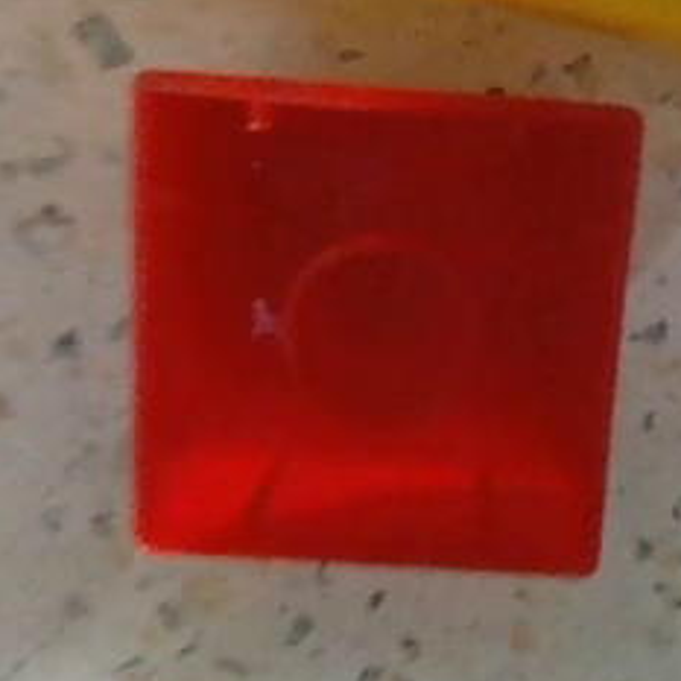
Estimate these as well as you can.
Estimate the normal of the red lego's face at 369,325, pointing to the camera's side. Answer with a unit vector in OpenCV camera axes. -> x=-0.09, y=0.18, z=-0.98
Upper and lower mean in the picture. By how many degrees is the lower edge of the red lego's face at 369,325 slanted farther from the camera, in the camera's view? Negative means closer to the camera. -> 10
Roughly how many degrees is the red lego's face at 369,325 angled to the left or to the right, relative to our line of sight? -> left by 4°
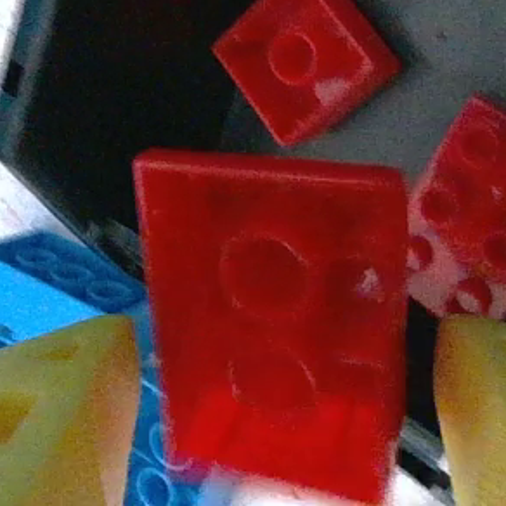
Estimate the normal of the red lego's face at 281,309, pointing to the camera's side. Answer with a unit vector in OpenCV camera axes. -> x=-0.27, y=0.46, z=-0.85
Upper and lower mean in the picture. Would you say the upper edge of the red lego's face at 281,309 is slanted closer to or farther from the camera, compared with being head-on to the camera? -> closer
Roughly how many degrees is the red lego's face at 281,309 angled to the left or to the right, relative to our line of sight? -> left by 16°
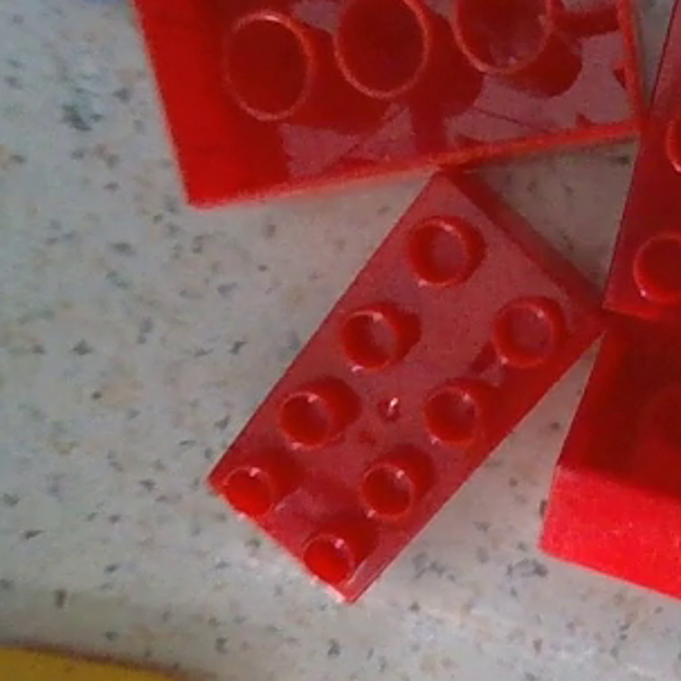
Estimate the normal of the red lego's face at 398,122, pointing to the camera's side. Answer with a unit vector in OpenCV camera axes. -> x=-0.36, y=0.17, z=-0.92
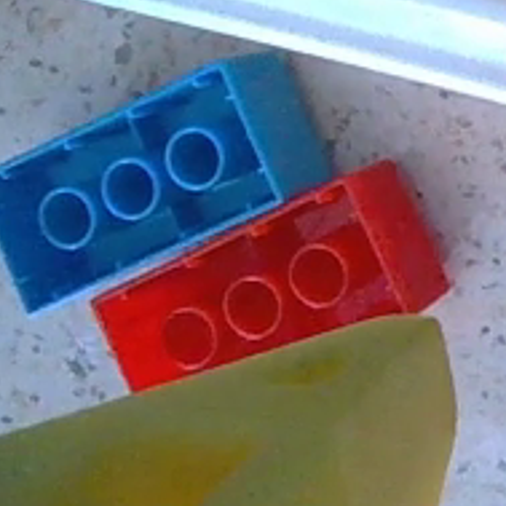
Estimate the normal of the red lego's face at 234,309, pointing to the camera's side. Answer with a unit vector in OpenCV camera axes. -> x=-0.51, y=0.20, z=-0.84
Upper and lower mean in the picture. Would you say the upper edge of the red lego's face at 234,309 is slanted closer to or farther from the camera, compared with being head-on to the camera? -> closer
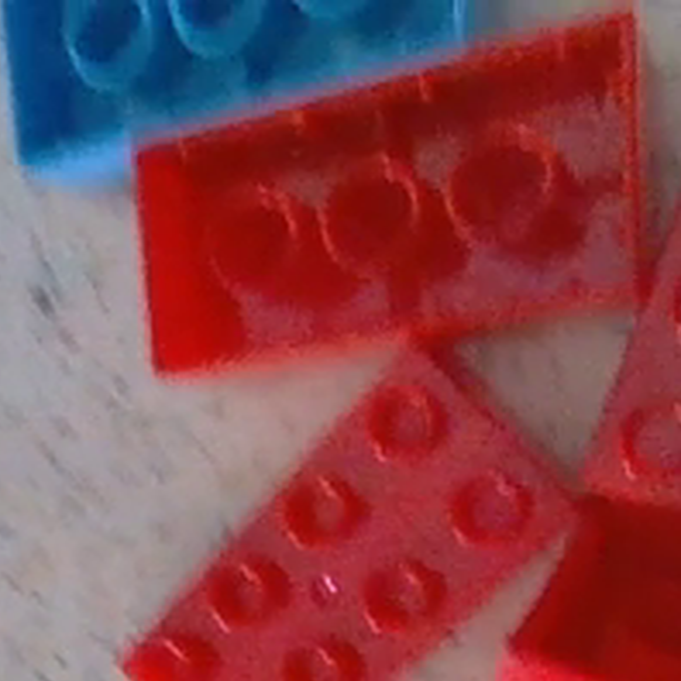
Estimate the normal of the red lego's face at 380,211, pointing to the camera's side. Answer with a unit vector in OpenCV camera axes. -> x=-0.30, y=-0.07, z=-0.95
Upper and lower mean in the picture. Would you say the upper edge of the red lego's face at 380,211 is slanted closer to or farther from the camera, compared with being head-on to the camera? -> farther
